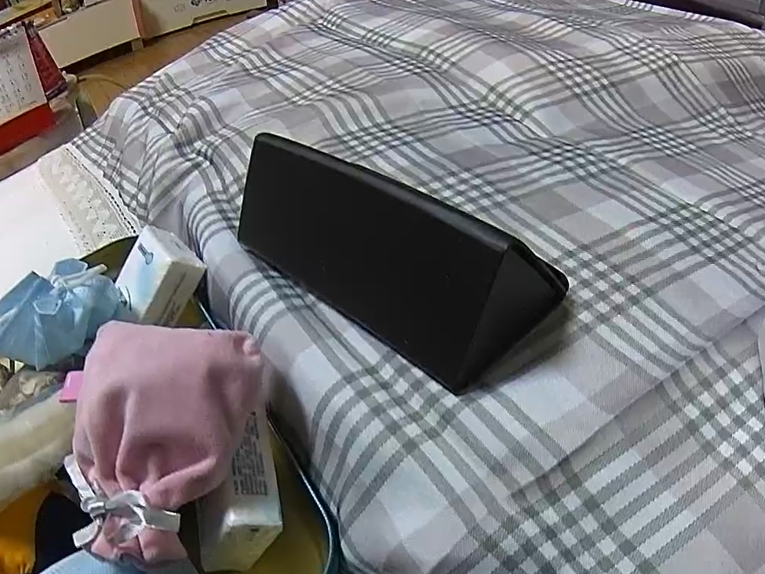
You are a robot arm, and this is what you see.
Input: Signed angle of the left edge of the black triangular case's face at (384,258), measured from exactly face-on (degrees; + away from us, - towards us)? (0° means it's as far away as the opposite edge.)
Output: 45
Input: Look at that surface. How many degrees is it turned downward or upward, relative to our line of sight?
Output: 5 deg downward
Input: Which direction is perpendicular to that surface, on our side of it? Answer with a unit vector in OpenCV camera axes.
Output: (-0.70, 0.10, -0.70)
